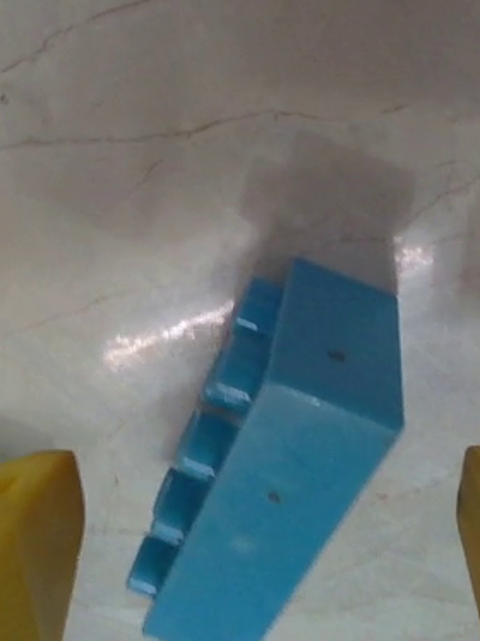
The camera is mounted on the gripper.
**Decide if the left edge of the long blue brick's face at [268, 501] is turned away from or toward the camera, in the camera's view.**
away

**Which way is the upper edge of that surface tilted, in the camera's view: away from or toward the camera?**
toward

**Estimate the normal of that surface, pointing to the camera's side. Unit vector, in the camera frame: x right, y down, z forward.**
x=-0.18, y=0.57, z=-0.80

